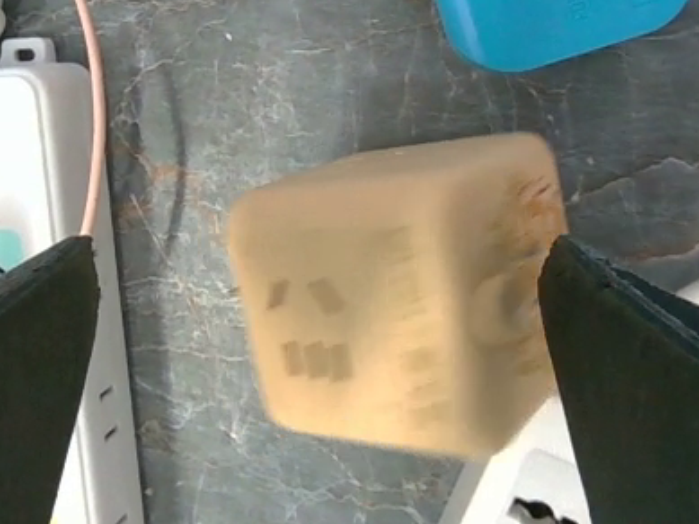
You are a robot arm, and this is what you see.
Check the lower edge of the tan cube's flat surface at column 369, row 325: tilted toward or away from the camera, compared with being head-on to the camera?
Away
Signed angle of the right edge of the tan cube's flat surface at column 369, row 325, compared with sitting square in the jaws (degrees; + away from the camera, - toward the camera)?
-30
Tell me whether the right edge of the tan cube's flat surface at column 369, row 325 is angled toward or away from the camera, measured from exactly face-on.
Toward
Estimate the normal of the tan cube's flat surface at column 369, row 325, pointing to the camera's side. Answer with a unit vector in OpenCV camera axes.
x=-0.47, y=0.28, z=-0.84
